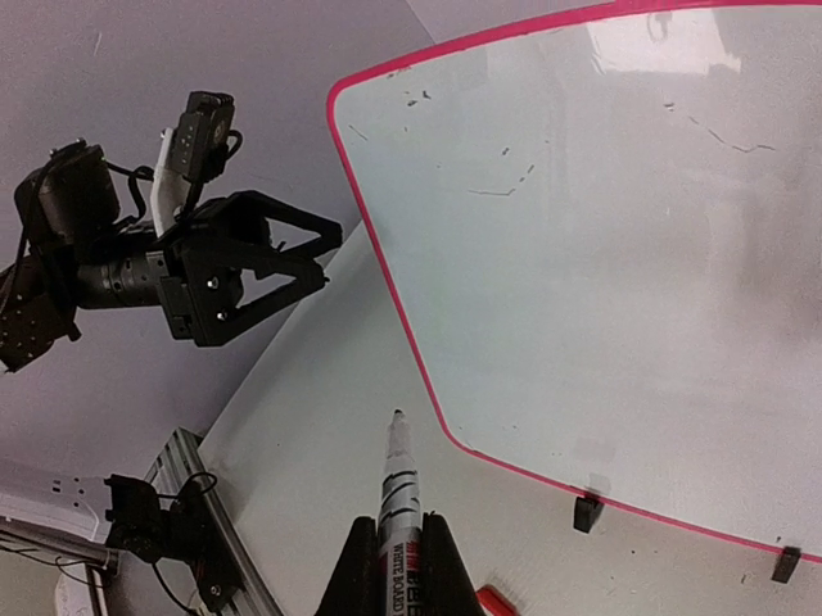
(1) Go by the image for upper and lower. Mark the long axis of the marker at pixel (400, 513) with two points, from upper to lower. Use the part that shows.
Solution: (399, 411) and (401, 615)
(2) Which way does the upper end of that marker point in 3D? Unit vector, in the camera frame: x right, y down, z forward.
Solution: [-0.03, -0.23, 0.97]
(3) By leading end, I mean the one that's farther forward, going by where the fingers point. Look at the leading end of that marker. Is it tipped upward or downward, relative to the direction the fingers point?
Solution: down
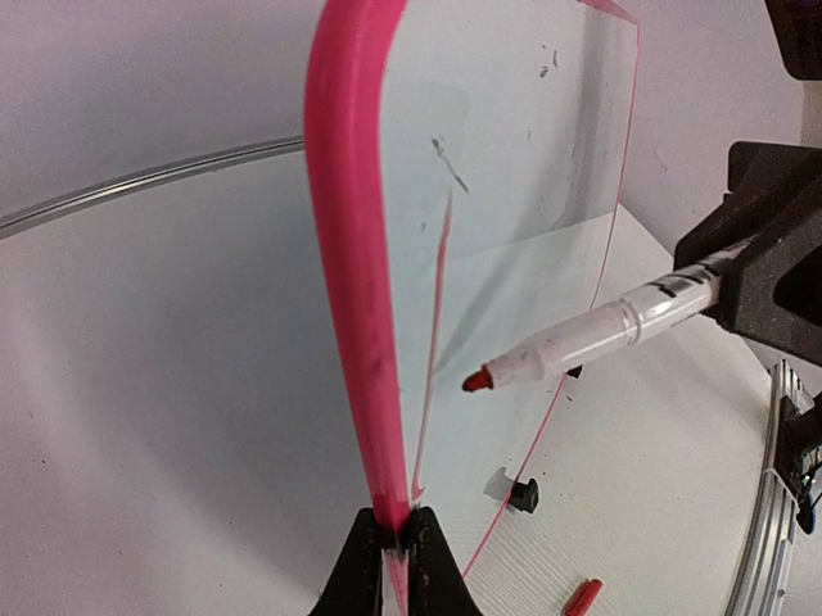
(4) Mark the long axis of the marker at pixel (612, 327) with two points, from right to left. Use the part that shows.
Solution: (757, 253) and (463, 390)
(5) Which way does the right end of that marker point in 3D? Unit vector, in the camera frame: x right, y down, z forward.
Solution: [0.94, -0.33, 0.11]
